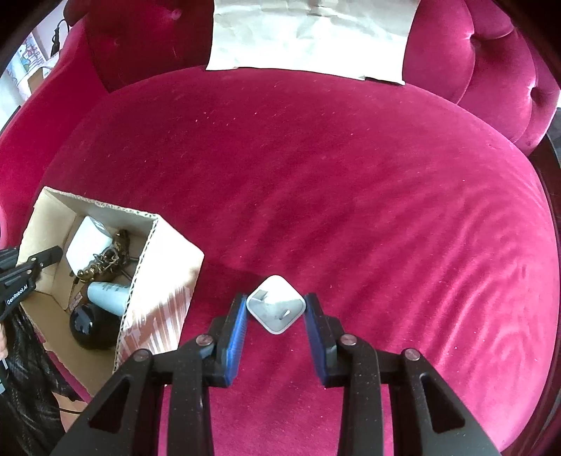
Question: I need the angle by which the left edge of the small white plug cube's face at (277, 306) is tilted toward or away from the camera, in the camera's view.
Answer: away from the camera by 3 deg

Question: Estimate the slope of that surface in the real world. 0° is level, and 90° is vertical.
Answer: 3 deg

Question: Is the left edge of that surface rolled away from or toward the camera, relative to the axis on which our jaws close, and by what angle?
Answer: away from the camera by 4 deg

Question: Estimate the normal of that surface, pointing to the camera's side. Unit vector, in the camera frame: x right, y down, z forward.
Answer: x=-0.04, y=-0.32, z=-0.95

